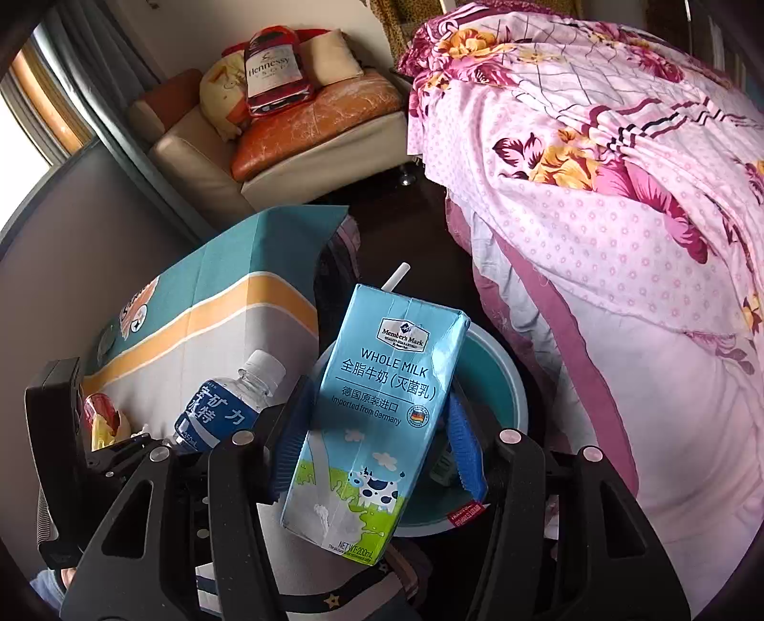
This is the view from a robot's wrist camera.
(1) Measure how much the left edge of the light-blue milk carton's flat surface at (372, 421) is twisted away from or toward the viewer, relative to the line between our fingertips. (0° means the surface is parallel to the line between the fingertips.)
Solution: away by 9 degrees
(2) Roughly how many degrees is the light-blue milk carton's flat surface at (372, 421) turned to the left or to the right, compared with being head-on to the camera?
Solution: left by 10 degrees
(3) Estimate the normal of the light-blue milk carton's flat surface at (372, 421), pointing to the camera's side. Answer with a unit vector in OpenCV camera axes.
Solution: x=-0.14, y=-0.14, z=-0.98
